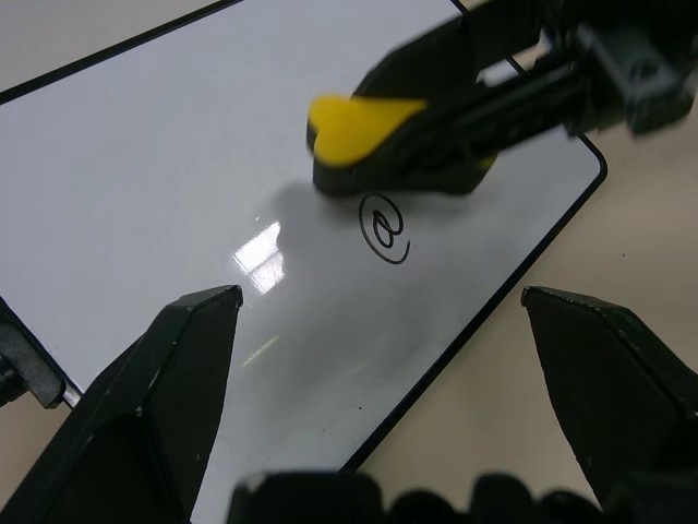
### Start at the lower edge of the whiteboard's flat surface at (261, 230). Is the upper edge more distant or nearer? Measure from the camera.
more distant

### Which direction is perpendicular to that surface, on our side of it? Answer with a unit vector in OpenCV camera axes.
x=0.27, y=-0.33, z=-0.90

